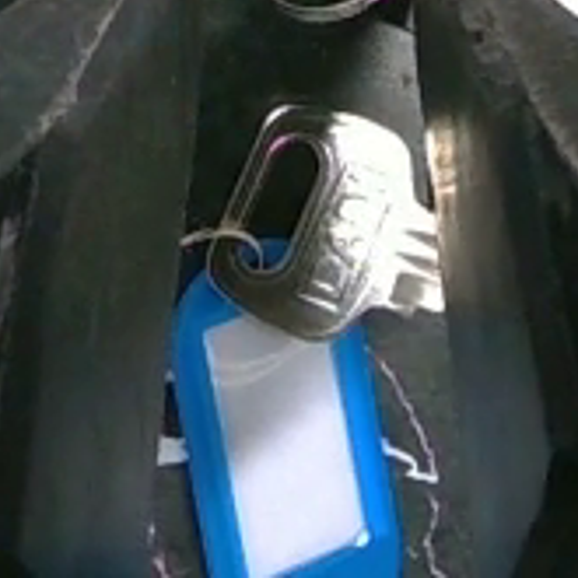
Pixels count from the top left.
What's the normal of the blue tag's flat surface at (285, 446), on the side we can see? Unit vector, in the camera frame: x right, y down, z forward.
x=0.24, y=0.36, z=-0.90
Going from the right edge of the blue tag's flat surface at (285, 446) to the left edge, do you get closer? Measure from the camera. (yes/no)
yes
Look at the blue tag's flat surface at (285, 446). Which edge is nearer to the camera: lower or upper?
the upper edge
